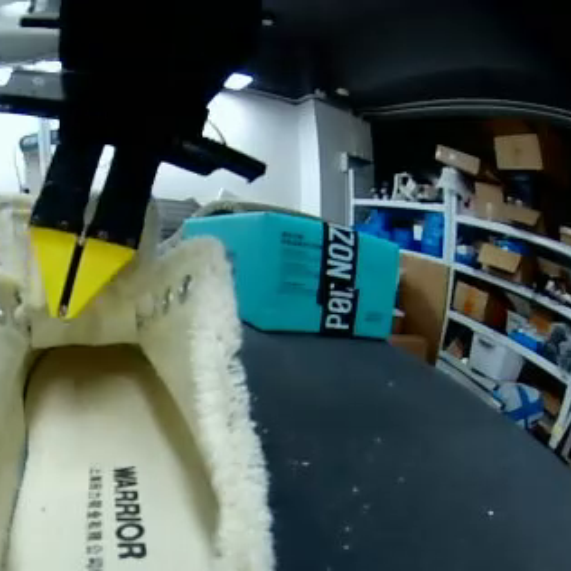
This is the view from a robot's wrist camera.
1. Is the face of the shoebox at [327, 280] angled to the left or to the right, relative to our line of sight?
to the right
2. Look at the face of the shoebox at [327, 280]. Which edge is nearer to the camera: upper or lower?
the upper edge
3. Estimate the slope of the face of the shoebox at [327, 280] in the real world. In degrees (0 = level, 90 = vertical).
89 degrees
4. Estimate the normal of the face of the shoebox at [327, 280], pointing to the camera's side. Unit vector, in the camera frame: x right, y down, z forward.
[0.50, 0.15, -0.85]
